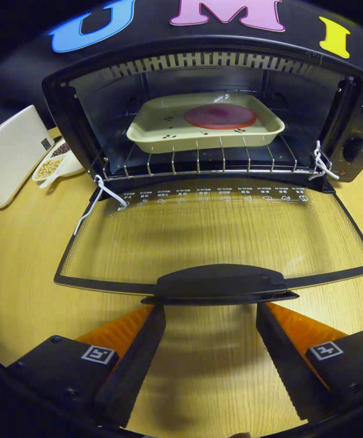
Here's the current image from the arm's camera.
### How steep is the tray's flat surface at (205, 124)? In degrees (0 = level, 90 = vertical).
4 deg

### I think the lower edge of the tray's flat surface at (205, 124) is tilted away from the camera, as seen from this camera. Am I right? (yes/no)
No

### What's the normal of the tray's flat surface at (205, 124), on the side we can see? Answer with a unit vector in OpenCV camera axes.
(-0.12, -0.47, -0.88)

